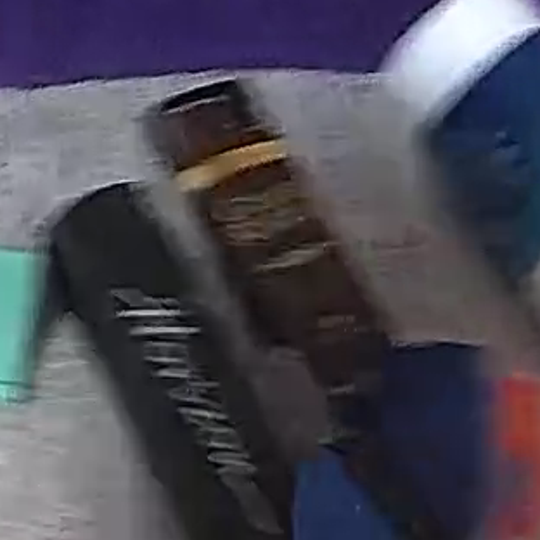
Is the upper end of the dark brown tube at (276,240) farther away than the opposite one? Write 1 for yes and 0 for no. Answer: 1
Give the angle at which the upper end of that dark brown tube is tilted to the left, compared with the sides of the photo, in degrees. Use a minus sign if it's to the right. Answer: 31
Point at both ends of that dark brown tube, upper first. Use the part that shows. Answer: (180,87) and (366,396)
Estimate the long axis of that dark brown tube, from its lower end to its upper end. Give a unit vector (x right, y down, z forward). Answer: x=-0.50, y=-0.82, z=0.27
